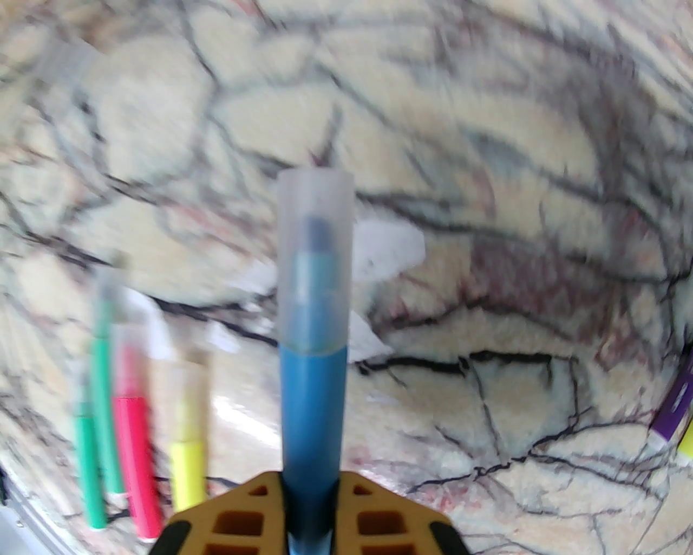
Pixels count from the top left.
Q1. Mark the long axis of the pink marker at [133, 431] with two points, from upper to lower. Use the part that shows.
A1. [130, 318] and [149, 540]

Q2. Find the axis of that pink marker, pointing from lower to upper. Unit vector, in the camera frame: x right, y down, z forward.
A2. x=0.06, y=-1.00, z=0.06

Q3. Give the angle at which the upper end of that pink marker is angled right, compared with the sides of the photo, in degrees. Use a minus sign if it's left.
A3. -5

